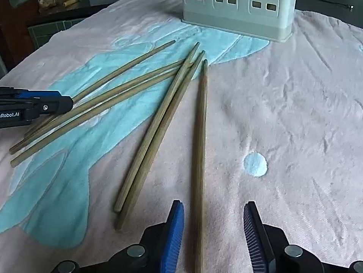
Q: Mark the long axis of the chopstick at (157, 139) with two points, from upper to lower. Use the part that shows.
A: (202, 50) and (118, 230)
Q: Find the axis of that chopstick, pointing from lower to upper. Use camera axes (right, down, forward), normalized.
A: (0.29, -0.73, 0.62)
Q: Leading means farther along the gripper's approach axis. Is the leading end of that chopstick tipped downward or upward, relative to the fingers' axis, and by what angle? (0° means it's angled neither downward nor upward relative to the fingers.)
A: up by 37 degrees
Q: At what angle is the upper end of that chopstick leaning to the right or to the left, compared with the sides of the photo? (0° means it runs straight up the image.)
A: right by 25 degrees
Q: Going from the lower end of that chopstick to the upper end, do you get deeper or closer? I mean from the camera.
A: deeper
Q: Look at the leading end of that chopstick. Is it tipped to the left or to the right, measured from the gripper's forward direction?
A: right
